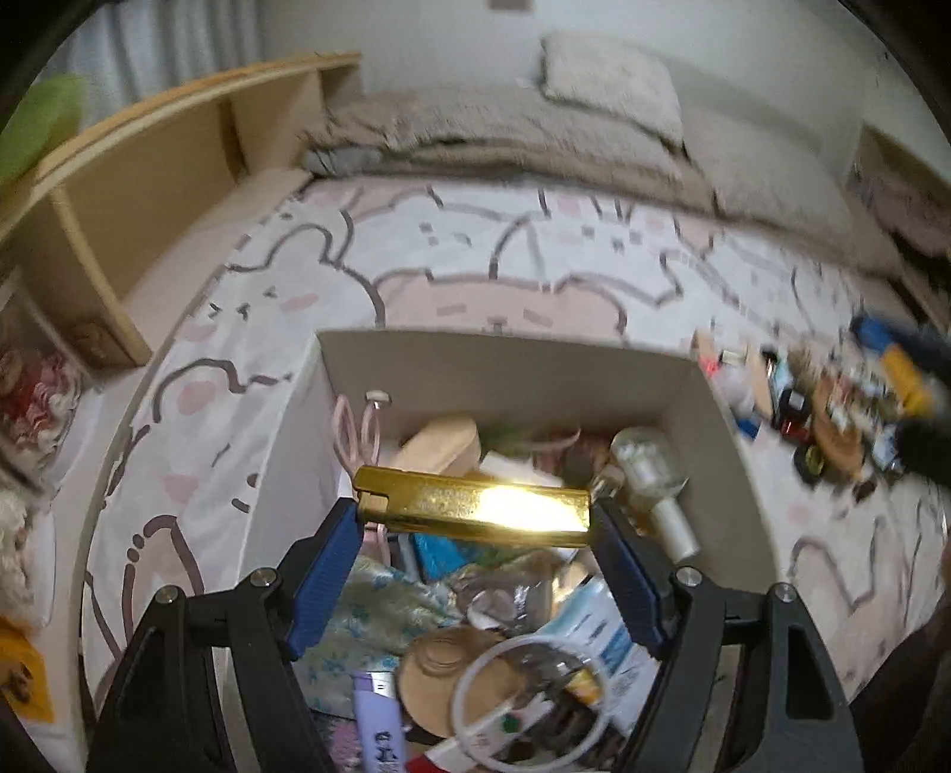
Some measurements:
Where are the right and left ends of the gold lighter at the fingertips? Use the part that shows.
x=590, y=520 and x=351, y=491
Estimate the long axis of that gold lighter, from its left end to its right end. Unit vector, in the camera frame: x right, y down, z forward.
(0.99, 0.12, 0.00)
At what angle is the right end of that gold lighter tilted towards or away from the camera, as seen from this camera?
Away from the camera by 2°.
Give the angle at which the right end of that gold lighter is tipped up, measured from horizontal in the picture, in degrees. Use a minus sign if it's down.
-7
